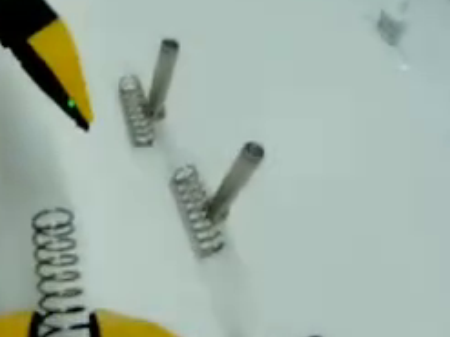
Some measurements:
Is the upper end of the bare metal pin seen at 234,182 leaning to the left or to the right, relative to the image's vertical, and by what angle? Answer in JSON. {"direction": "right", "degrees": 33}
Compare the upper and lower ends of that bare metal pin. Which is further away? lower
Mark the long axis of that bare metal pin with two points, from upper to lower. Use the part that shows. 258,144 and 209,219
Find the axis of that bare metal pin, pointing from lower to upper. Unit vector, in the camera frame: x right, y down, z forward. [0.33, -0.57, -0.75]
